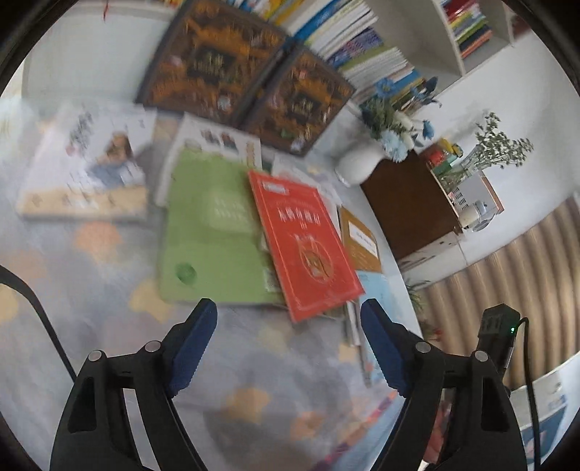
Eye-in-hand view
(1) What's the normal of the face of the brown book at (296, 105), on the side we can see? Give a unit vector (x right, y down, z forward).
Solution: (0.43, 0.76, -0.48)
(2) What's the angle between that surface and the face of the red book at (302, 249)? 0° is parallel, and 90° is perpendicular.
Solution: 77°.
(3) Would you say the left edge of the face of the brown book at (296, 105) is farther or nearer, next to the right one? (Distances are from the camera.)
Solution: Nearer.
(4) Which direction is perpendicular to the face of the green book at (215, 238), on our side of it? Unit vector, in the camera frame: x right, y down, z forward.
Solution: (0.55, -0.47, -0.69)
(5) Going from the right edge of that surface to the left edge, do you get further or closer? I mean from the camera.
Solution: Closer.
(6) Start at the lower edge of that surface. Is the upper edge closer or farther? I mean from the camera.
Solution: Farther.
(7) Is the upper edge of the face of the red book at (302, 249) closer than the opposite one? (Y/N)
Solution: N
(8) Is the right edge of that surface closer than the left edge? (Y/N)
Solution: N
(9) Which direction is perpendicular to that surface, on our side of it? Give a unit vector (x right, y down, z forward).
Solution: (0.62, -0.46, -0.63)
